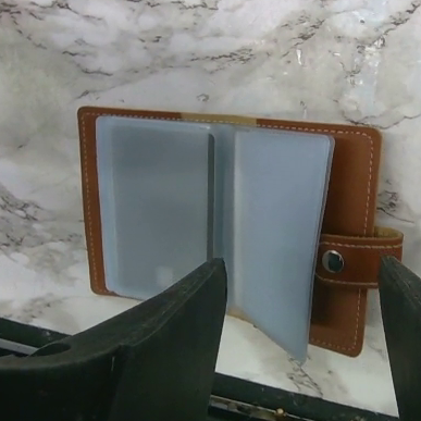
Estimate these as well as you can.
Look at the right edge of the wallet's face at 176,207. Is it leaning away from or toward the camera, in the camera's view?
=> Toward.
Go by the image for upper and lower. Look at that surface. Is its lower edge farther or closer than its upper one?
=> Farther.
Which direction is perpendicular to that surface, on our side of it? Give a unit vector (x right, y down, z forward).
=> x=-0.52, y=0.22, z=-0.82
